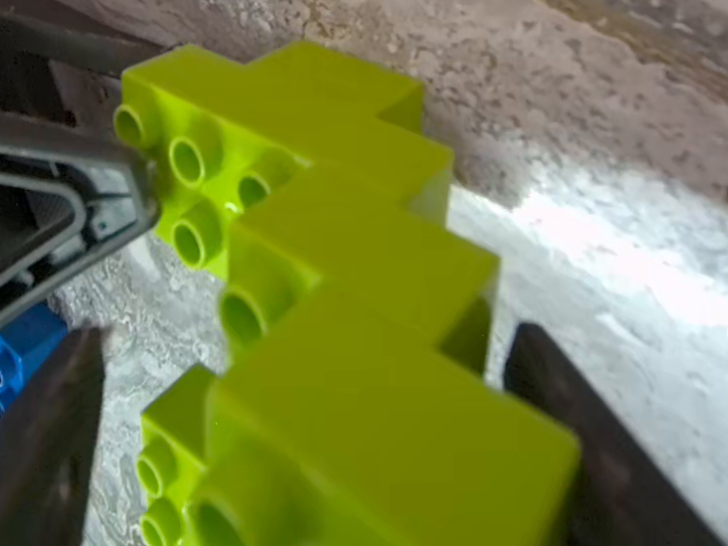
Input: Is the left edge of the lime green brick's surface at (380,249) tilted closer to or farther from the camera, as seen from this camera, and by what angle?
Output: 5° closer to the camera
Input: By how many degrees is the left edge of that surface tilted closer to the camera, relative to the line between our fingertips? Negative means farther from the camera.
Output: -1
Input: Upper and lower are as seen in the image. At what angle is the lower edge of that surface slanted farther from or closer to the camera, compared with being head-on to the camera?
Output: 44° closer to the camera
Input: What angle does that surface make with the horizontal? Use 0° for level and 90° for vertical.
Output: 81°
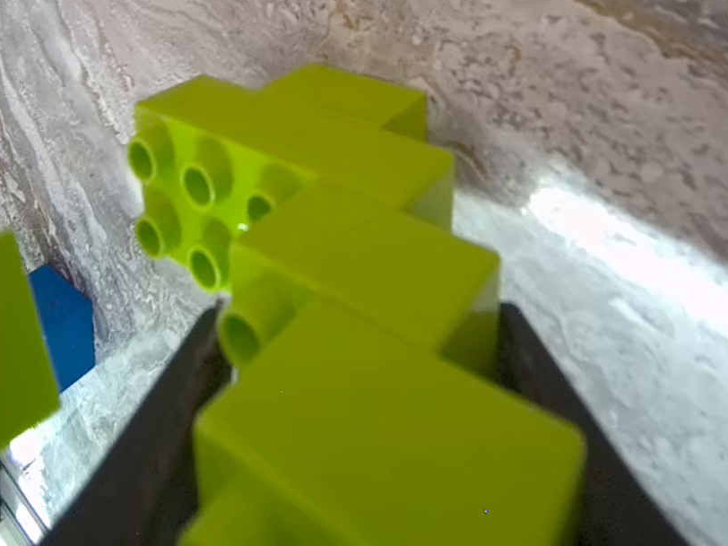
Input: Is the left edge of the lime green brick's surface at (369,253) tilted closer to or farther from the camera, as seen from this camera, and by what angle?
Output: 1° closer to the camera
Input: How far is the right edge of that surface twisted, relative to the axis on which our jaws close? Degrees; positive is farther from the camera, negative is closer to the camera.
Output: 0
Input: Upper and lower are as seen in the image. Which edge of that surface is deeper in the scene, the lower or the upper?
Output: The upper edge
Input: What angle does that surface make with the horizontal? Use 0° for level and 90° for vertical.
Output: 87°
